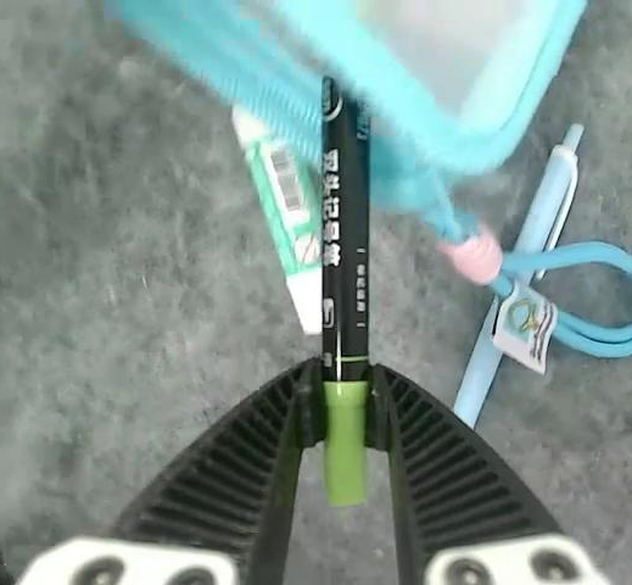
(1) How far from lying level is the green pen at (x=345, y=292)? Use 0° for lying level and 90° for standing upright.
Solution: 7°
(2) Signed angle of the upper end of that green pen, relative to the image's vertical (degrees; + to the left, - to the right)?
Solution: 0
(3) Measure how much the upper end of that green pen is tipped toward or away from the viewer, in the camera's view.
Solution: 0°
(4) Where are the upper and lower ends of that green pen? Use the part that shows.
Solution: (x=343, y=78) and (x=346, y=506)
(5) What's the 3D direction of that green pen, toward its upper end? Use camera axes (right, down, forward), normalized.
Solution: x=-0.01, y=-1.00, z=0.00
